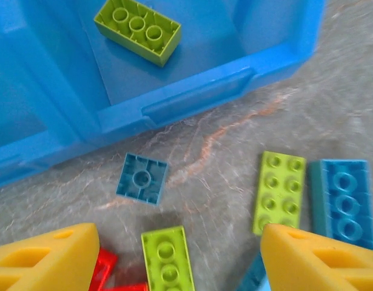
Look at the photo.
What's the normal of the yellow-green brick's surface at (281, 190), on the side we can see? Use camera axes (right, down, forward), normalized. x=0.00, y=-0.16, z=-0.99
